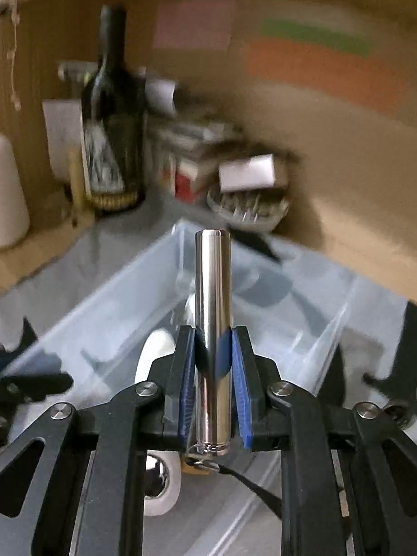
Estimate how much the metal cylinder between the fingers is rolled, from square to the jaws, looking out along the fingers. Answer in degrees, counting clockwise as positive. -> 1
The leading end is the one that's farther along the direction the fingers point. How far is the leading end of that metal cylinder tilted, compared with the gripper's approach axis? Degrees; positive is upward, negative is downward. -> 69
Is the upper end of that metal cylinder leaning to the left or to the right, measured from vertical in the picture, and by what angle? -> 2° to the right
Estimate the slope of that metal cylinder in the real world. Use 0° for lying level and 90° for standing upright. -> 40°
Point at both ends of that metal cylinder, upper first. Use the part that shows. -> (216, 229) and (210, 455)
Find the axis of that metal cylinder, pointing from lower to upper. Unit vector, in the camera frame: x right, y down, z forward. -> [0.03, -1.00, 0.06]
